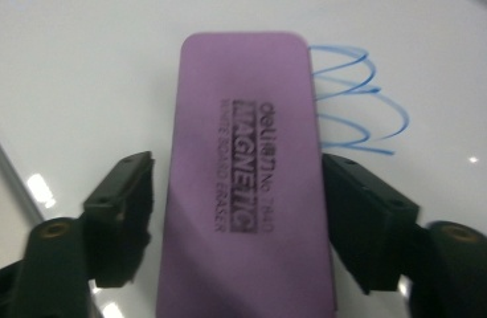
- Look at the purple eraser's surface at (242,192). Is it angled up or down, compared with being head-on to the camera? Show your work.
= Normal (right, down, forward): x=0.06, y=-0.27, z=-0.96
Result: Up.
